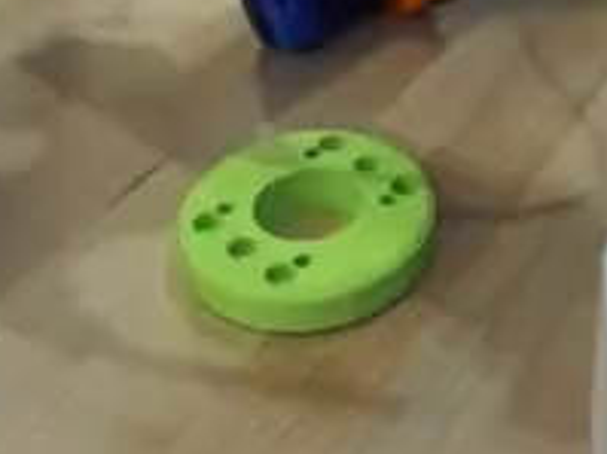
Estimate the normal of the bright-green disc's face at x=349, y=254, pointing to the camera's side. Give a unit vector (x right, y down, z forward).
(-0.11, -0.73, -0.68)
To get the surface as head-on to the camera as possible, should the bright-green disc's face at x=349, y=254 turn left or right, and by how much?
Turn it 7° right.
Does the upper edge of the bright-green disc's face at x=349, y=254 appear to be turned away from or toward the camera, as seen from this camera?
Away from the camera.
